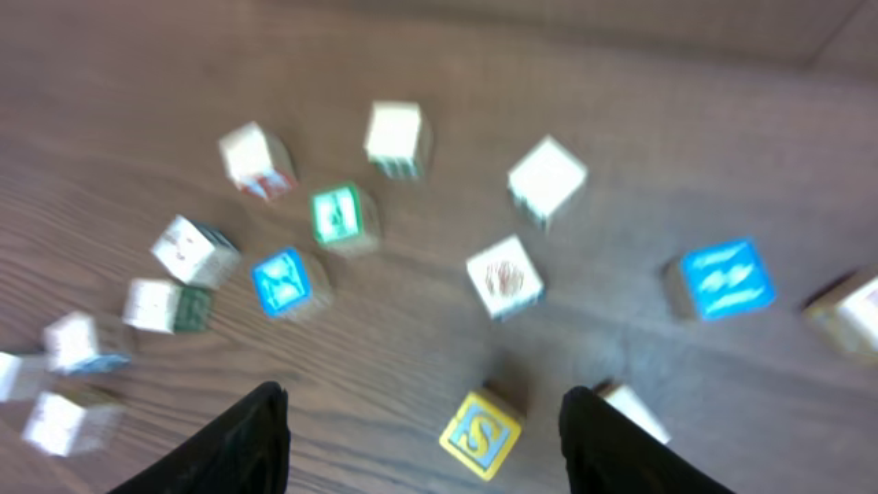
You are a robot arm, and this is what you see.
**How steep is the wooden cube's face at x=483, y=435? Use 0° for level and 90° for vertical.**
1 degree.

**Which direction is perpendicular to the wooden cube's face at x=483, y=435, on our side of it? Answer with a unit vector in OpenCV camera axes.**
[-0.25, -0.22, -0.94]

